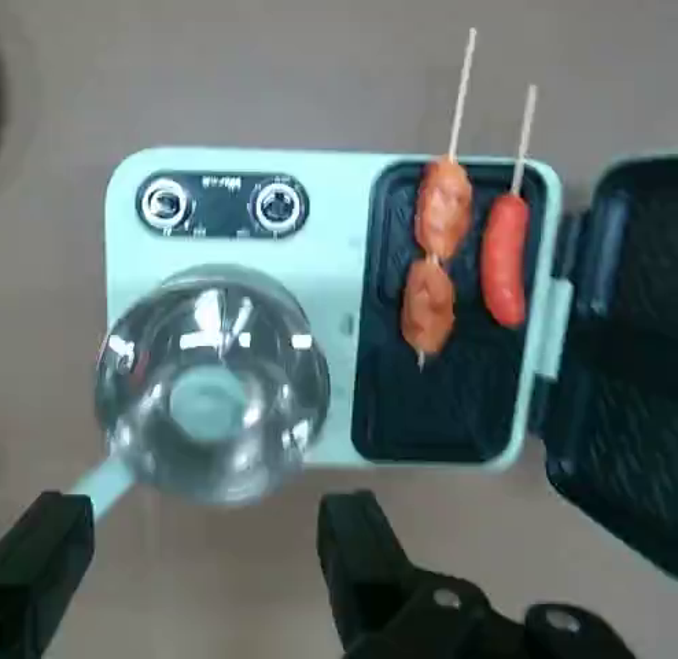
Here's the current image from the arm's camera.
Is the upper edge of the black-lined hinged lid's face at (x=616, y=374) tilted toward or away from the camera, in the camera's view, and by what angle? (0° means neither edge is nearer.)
3 deg toward the camera.
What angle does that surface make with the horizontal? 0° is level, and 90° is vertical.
77 deg.
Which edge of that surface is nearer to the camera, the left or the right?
The right edge.
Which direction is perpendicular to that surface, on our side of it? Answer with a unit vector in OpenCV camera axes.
x=-0.93, y=0.01, z=-0.38
